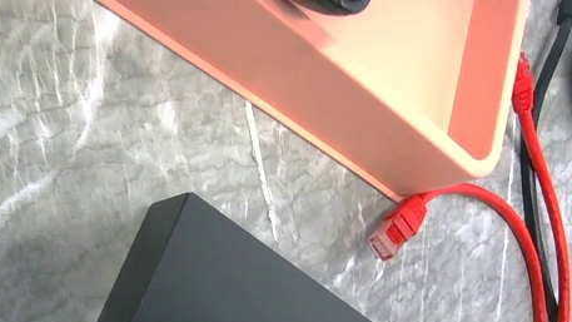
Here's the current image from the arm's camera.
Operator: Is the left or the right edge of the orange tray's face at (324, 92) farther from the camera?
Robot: The left edge
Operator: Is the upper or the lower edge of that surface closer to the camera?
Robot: The upper edge
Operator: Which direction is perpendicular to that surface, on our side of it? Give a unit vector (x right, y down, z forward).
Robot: (-0.18, 0.86, -0.48)
